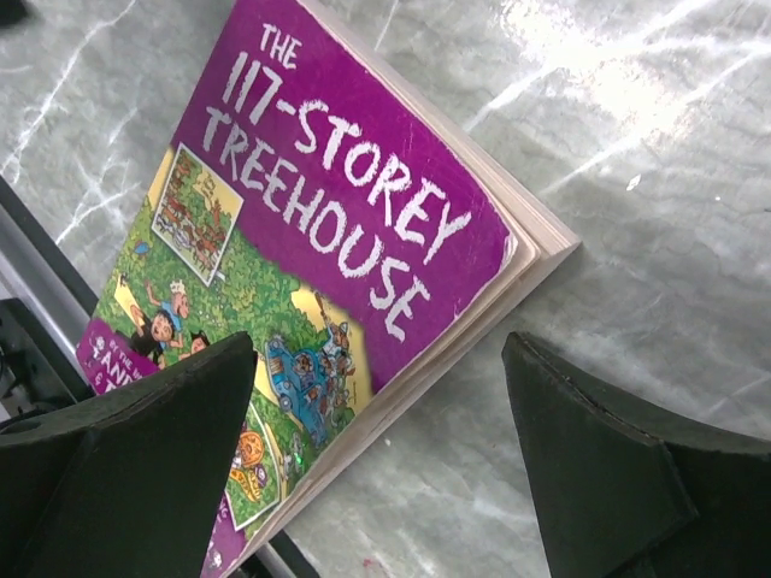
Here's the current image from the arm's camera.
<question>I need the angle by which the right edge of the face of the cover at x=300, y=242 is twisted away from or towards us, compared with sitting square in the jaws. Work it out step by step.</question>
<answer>Normal (right, down, forward): x=-0.56, y=0.12, z=-0.82
Line between the fingertips: x=1.00, y=0.00, z=-0.03
Result: Towards by 32°</answer>
